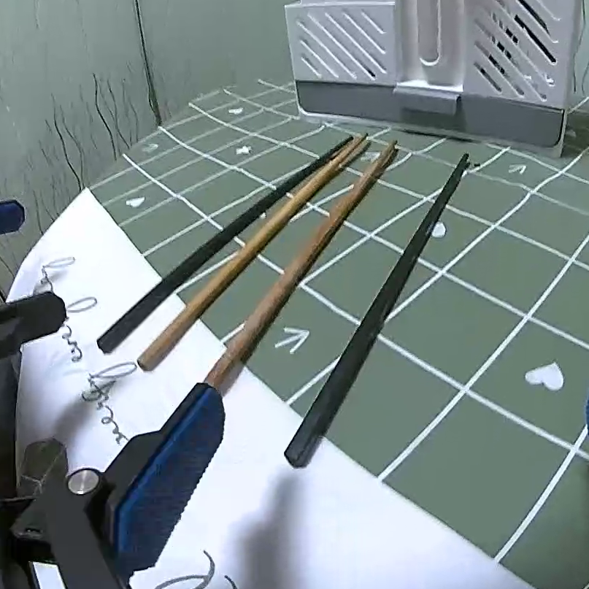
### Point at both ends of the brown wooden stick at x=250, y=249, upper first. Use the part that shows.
x=366, y=136 and x=142, y=369

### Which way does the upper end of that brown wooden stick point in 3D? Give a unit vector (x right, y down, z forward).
x=0.52, y=-0.66, z=0.55

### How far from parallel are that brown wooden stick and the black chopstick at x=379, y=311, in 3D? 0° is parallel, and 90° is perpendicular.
2 degrees.

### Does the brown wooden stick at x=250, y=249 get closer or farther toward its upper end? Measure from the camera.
Farther.

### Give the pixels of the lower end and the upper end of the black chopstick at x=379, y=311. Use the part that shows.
x=292, y=466 and x=467, y=154

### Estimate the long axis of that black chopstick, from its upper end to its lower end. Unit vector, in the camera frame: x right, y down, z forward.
x=-0.50, y=0.65, z=-0.57

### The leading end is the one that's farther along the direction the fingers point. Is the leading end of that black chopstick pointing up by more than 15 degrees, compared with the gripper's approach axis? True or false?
True.

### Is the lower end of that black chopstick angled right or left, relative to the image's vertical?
Left.

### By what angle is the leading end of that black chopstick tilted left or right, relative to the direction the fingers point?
22 degrees right.

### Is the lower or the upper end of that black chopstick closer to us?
Lower.

